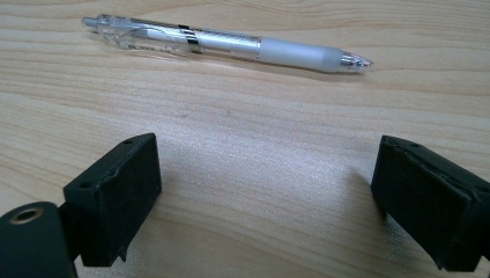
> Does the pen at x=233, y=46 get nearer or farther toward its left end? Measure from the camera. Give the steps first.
Ends: left x=82, y=26; right x=372, y=64
Axis, right to left (right, down, forward): [-0.98, -0.16, 0.09]
Result: farther
